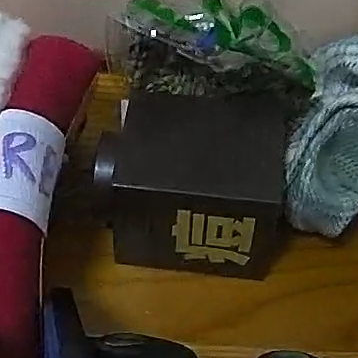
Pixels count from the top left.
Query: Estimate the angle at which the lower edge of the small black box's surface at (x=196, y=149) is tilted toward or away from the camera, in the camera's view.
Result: 41° toward
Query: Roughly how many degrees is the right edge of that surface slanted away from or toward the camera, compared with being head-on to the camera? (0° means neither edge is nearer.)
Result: 4° away
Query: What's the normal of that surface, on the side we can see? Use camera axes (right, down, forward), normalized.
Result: [0.03, -0.62, -0.78]
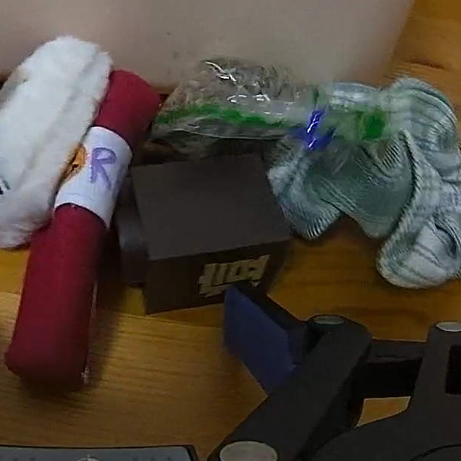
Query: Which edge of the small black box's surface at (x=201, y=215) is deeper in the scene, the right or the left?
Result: right
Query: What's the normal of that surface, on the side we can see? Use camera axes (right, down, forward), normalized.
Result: [0.17, -0.56, -0.81]
